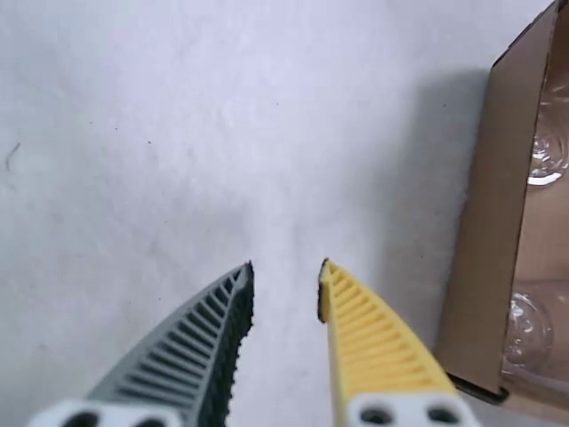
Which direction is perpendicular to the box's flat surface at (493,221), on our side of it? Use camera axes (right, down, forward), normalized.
(-0.97, -0.26, 0.03)

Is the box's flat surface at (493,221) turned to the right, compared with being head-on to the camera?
Nope

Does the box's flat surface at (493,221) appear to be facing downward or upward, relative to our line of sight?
Up

